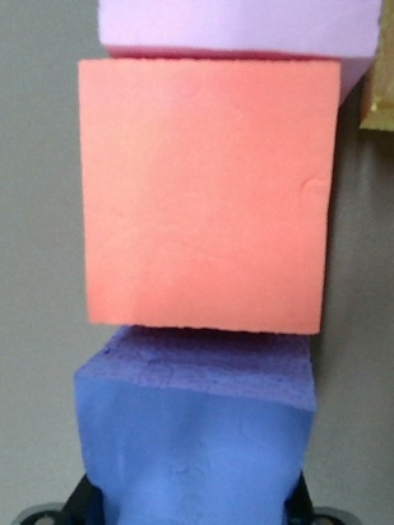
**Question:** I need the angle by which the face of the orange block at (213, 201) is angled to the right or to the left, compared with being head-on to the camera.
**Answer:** 7° left.

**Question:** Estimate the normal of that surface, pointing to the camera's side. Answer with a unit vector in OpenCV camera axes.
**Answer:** [-0.15, 0.12, -0.98]

